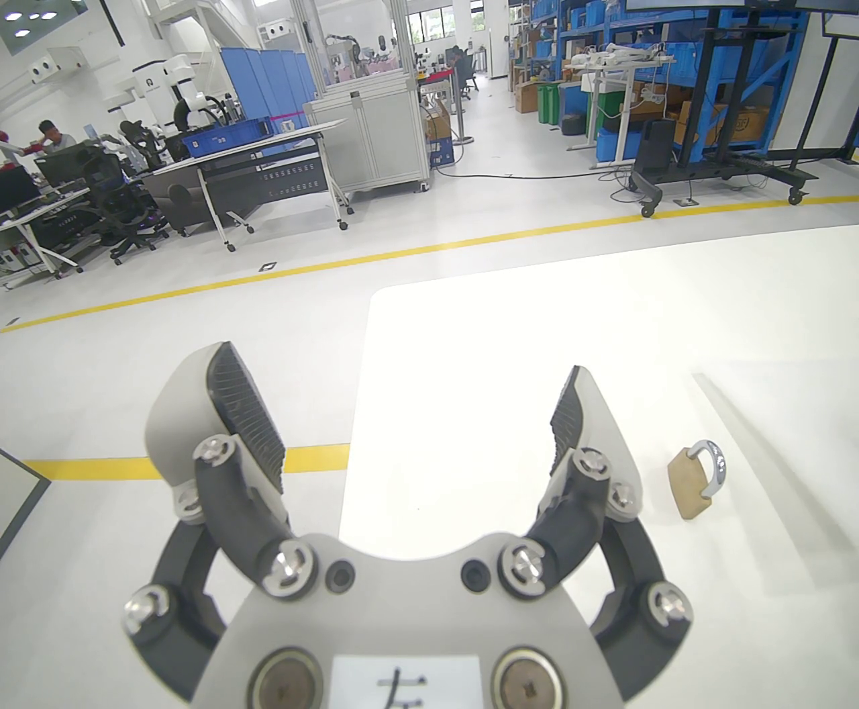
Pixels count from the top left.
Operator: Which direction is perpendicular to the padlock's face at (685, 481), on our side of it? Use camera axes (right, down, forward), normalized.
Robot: x=-1.00, y=-0.03, z=0.06
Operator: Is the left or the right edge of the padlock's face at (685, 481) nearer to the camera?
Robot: right
